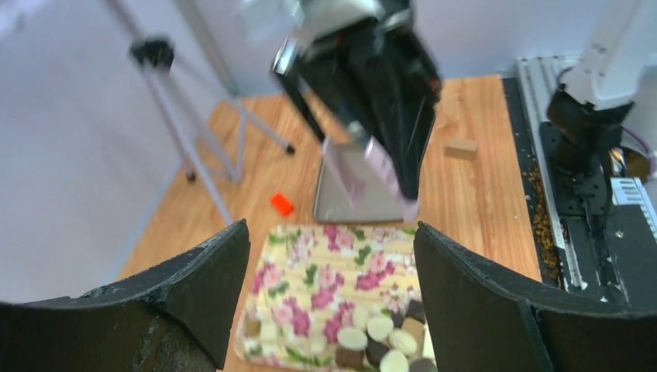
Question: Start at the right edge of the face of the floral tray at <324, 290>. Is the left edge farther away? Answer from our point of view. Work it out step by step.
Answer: Normal (right, down, forward): (-0.25, -0.62, -0.75)
Result: yes

